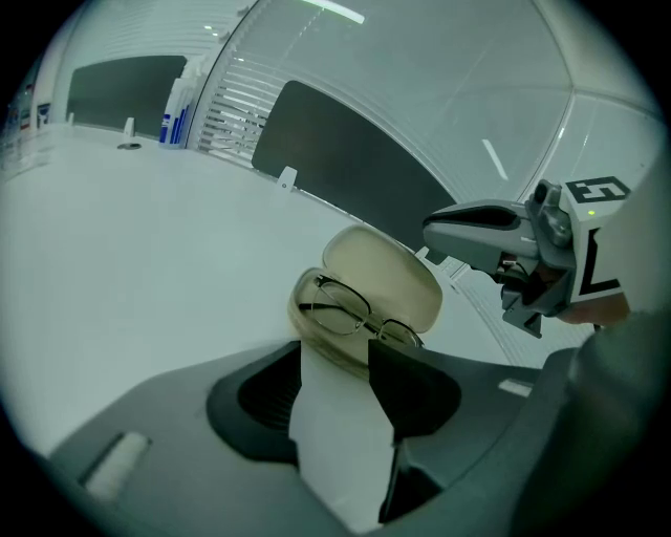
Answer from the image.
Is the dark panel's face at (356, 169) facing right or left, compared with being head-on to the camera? right
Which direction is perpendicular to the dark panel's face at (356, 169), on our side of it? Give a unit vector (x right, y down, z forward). (0.11, 0.64, -0.76)
